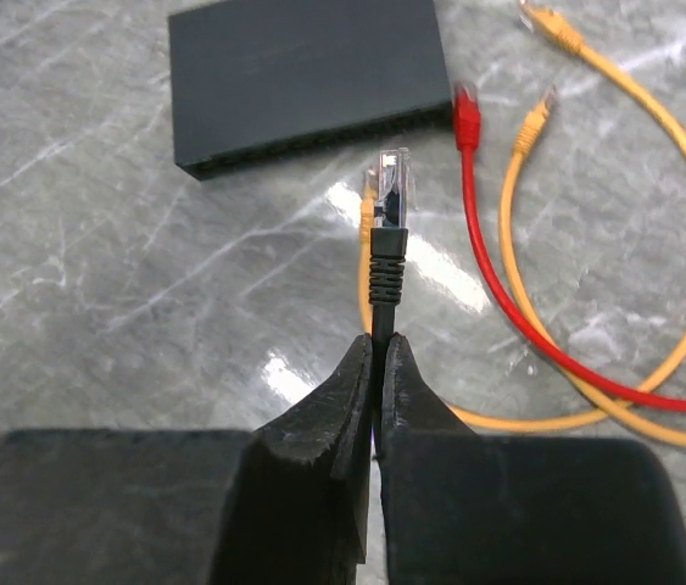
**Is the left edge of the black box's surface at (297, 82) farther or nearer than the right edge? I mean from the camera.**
Farther.

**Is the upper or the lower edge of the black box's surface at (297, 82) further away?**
Upper.

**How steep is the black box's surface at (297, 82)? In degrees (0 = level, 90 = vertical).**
0 degrees.

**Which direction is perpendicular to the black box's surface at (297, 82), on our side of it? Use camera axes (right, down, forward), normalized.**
[-0.28, -0.16, -0.95]

